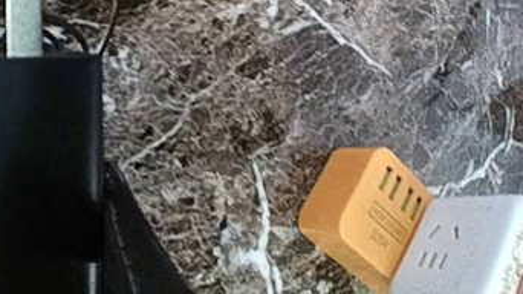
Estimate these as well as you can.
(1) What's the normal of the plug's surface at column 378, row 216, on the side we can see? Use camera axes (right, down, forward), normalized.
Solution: [0.56, 0.01, -0.83]
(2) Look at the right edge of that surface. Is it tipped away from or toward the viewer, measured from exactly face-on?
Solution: away
